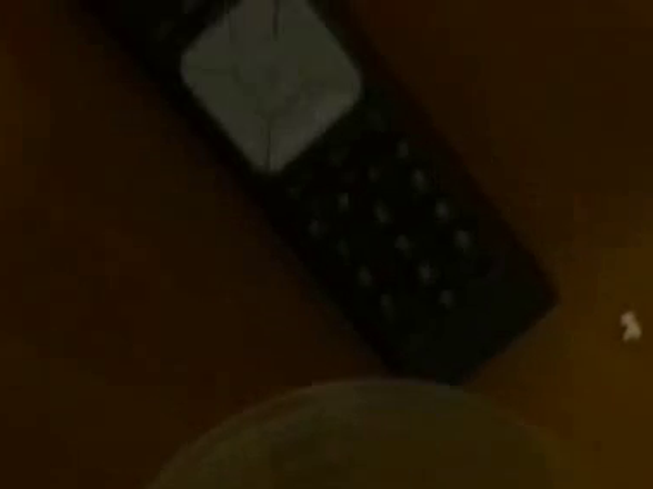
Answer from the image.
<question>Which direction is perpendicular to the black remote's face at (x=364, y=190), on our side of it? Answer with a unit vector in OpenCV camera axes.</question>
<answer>x=0.14, y=0.29, z=-0.95</answer>
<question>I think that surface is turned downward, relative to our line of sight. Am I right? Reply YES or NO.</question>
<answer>YES</answer>
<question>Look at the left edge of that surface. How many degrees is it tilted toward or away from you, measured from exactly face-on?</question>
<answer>Toward by 10 degrees.</answer>
